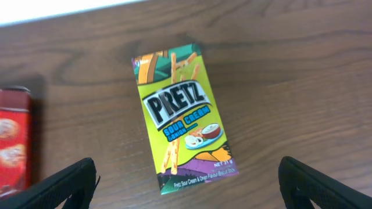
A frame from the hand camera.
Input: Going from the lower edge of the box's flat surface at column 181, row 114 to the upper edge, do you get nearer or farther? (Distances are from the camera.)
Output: Farther.
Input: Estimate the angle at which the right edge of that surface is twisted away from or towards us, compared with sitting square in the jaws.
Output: 1 degree towards us.
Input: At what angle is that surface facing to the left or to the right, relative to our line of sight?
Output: 2 degrees to the left.
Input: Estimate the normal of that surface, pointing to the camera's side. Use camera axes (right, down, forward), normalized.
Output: [-0.01, -0.25, -0.97]
